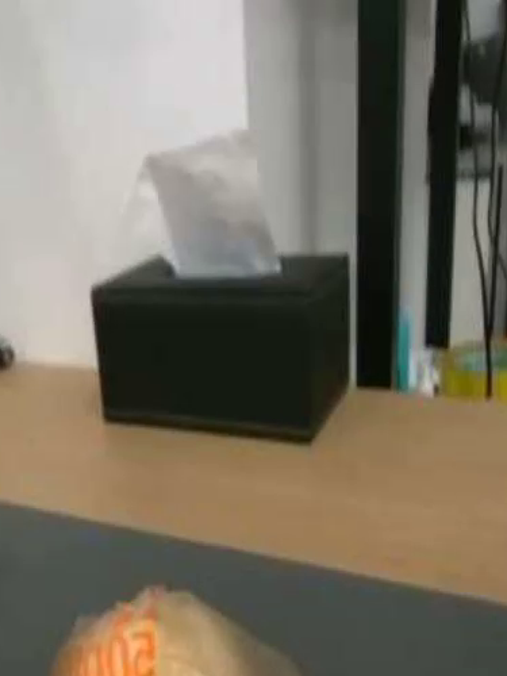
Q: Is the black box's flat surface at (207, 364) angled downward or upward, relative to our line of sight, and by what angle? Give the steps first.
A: Normal (right, down, forward): (-0.34, 0.24, -0.91)
Result: 17° down.
